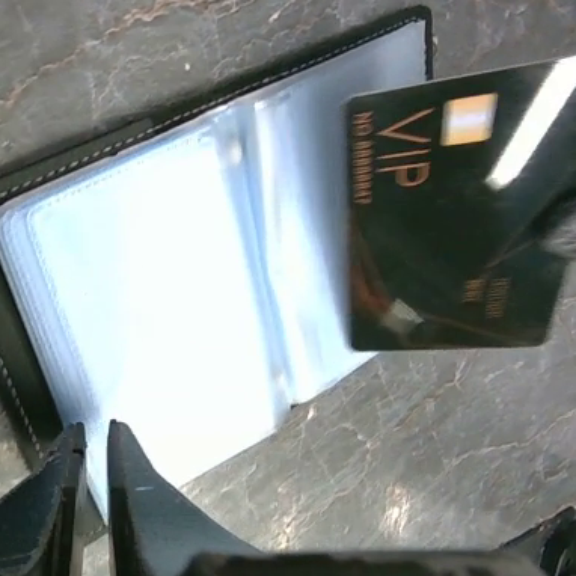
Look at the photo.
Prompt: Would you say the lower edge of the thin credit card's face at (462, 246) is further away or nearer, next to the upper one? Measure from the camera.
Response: Further away

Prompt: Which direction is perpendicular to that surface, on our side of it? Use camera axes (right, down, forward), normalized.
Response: x=-0.20, y=0.55, z=-0.81

